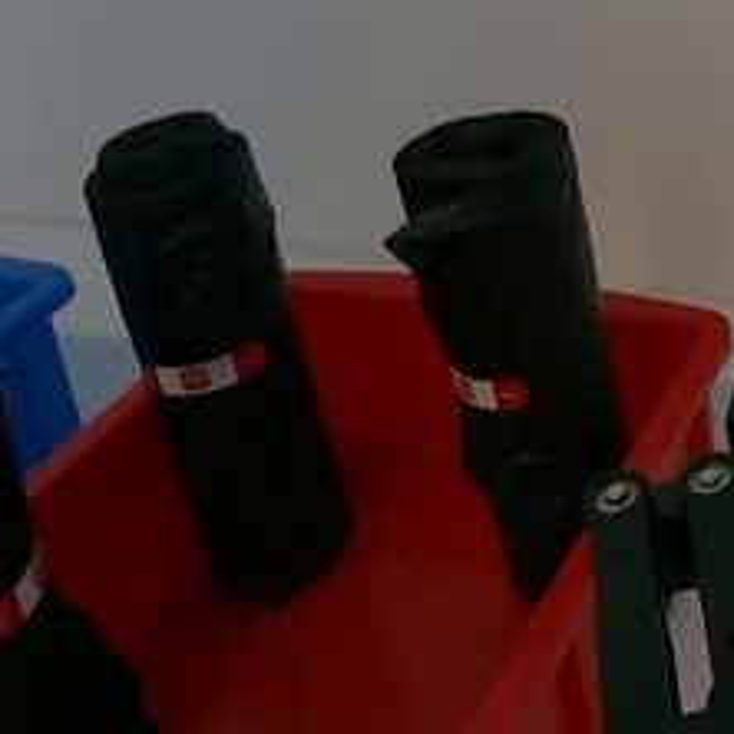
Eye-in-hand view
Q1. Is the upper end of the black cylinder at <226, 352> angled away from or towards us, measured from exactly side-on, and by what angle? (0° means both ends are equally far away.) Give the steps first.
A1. Ends: upper <159, 120>; lower <295, 592>
Axis, lower to upper (right, down, forward): [-0.22, -0.78, -0.58]
Result: towards by 34 deg

